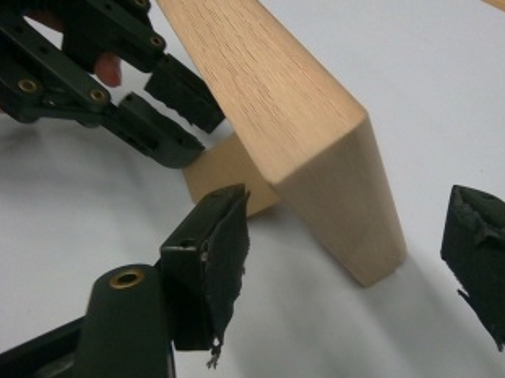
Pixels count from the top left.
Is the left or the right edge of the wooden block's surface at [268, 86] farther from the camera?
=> Left
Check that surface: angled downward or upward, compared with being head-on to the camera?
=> Up
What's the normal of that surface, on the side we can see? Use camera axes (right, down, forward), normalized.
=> (-0.38, -0.43, -0.82)
